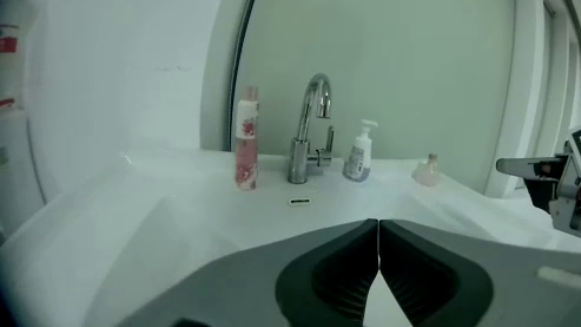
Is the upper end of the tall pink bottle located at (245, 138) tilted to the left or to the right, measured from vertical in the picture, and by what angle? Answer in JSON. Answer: {"direction": "right", "degrees": 1}
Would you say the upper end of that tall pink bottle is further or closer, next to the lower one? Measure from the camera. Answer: closer
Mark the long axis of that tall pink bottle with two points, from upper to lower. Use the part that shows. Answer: (249, 87) and (246, 189)
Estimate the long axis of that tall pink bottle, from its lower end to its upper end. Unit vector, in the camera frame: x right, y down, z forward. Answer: [0.03, -0.96, -0.29]
